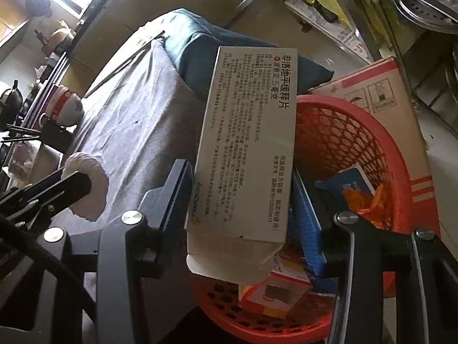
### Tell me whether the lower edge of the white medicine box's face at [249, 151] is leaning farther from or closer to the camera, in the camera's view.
Closer

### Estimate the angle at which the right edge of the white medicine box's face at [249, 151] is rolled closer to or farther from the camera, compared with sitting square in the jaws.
Closer by 12 degrees

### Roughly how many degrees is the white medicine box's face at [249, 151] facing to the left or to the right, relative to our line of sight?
Left by 10 degrees

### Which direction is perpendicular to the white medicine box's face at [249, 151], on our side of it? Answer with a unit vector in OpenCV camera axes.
x=-0.22, y=-0.30, z=-0.93

